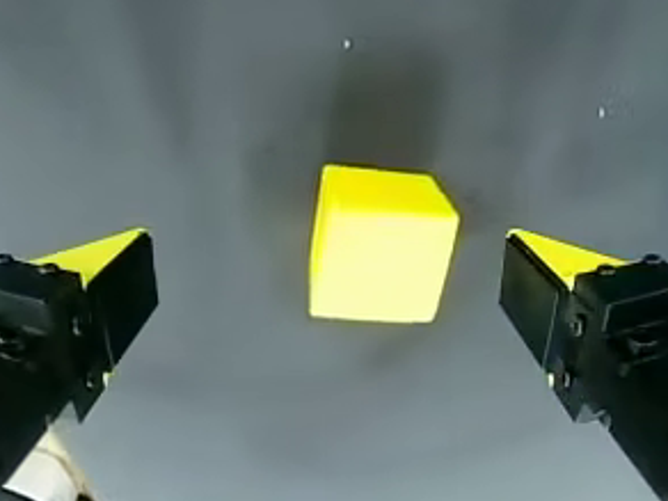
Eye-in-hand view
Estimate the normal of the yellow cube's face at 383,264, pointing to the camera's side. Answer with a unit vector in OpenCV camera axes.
[0.01, 0.48, -0.88]
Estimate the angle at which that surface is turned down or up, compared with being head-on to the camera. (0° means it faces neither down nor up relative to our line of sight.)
30° down.
